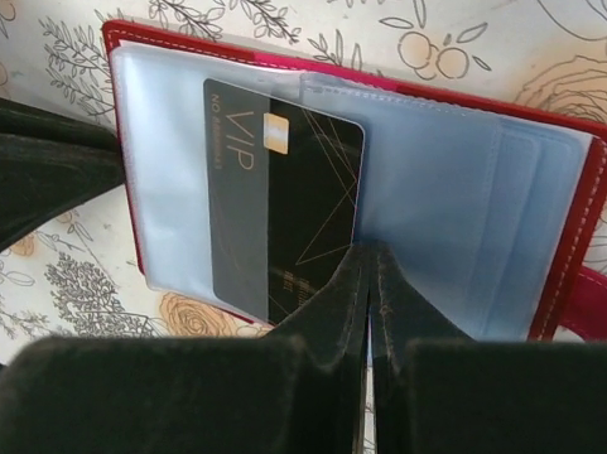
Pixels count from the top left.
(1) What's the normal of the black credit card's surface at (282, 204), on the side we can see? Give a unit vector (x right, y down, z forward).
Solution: (-0.48, 0.46, -0.75)
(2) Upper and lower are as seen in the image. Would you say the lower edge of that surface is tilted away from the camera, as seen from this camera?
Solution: Yes
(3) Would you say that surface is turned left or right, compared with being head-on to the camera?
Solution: Left
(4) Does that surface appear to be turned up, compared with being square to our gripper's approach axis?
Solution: Yes
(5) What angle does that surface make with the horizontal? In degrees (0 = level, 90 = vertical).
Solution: 2 degrees
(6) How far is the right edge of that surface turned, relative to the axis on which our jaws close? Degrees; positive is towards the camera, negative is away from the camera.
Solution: 21
